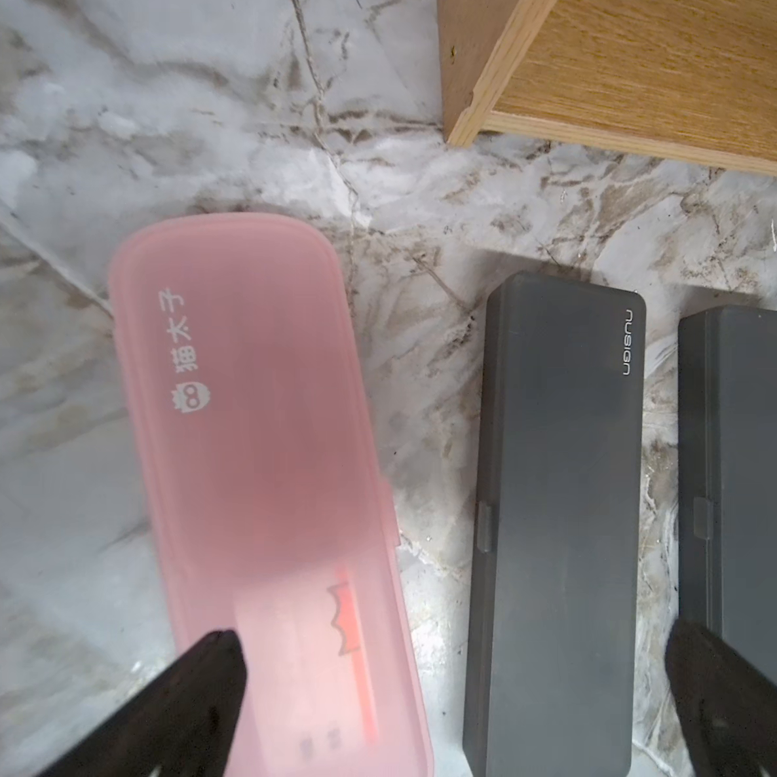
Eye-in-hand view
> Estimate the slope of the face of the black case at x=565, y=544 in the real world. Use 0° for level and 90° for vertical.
1 degree
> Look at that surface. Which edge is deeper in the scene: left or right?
Right
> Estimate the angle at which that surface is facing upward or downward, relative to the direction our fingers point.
Up by 29 degrees
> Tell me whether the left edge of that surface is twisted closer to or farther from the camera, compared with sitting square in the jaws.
Closer
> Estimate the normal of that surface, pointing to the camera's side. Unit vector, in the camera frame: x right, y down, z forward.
(0.16, -0.06, -0.99)
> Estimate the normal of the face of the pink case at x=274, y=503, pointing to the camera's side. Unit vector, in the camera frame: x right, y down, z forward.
(0.20, -0.06, -0.98)
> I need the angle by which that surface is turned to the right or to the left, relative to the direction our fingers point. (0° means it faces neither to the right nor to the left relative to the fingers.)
Right by 23 degrees
